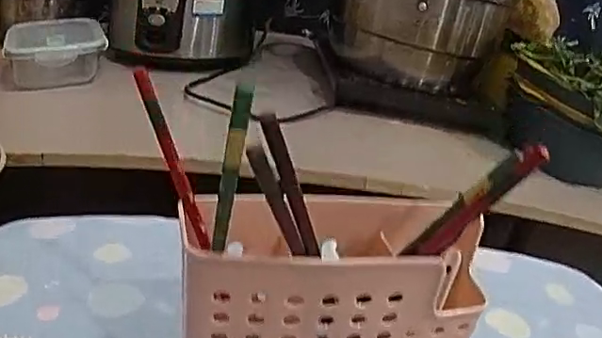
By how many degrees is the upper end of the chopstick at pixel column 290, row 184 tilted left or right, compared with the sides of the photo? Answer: 19° left
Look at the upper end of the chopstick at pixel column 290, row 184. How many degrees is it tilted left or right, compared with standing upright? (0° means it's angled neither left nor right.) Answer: 23° left
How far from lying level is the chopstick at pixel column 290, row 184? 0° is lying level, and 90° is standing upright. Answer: 66°
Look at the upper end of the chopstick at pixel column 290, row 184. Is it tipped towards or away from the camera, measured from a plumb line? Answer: towards the camera
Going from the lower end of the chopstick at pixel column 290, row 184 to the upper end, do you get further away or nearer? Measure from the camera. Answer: nearer
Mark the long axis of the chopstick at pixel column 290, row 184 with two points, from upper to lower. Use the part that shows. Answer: column 266, row 112 and column 314, row 257
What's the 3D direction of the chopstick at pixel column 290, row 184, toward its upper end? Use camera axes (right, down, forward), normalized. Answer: (-0.25, -0.82, -0.51)
